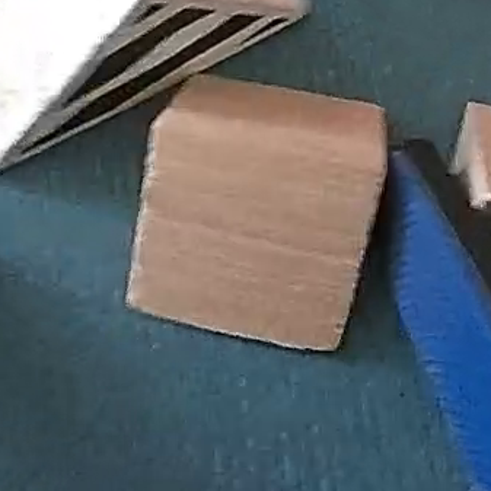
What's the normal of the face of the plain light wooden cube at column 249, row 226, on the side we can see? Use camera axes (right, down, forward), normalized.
(-0.12, 0.43, -0.89)
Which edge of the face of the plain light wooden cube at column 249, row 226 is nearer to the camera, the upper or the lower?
the upper edge
